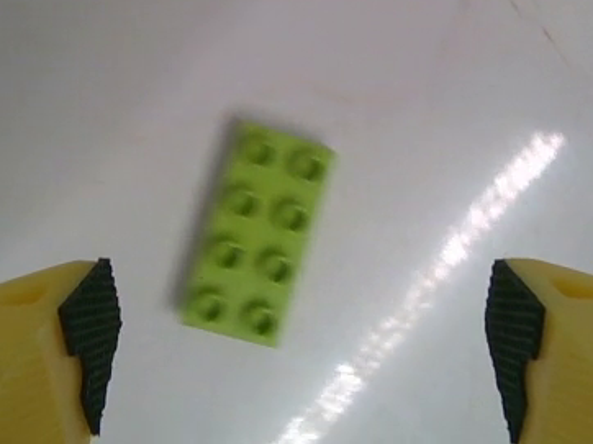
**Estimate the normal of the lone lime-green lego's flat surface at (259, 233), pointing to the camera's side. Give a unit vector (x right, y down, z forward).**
x=0.09, y=0.16, z=-0.98

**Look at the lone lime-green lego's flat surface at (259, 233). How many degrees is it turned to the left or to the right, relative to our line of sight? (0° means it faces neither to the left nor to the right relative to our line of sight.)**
To the right by 2°

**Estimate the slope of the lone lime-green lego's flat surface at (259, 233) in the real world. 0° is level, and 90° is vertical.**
7°

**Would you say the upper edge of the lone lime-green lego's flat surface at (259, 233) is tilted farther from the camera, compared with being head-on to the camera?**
No

